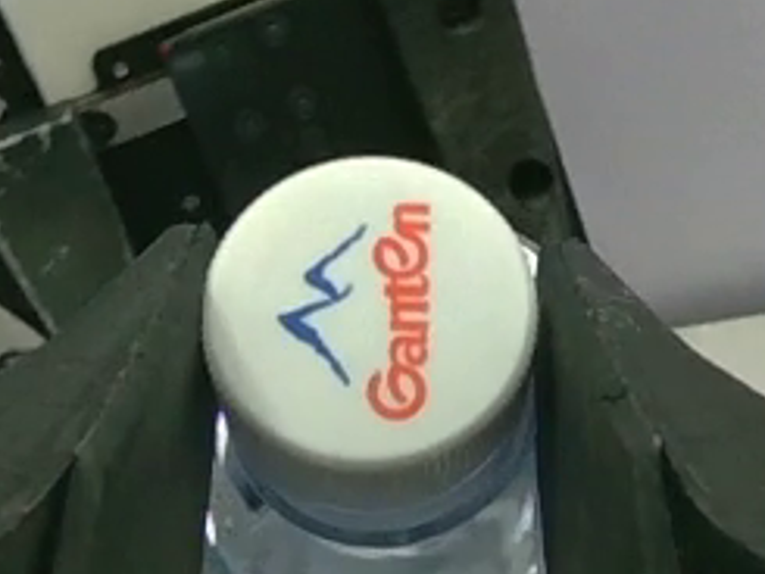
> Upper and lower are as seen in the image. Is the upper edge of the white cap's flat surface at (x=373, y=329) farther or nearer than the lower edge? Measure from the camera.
farther
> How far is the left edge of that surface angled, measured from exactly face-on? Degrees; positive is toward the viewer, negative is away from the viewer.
-4
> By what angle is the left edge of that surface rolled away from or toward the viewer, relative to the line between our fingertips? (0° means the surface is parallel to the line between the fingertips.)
3° away
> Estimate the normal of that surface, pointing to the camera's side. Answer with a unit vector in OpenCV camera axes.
x=-0.06, y=-0.43, z=-0.90
